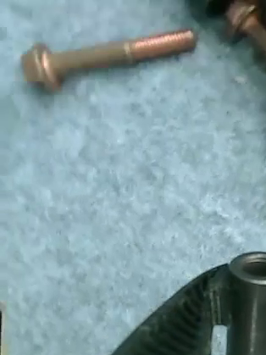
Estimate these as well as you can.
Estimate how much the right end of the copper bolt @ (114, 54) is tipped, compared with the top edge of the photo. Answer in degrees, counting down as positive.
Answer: -11
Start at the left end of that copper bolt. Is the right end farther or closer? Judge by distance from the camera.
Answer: closer
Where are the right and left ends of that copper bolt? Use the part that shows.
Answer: (196, 38) and (23, 72)
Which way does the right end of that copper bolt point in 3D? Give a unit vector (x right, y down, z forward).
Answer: (0.94, -0.22, -0.27)
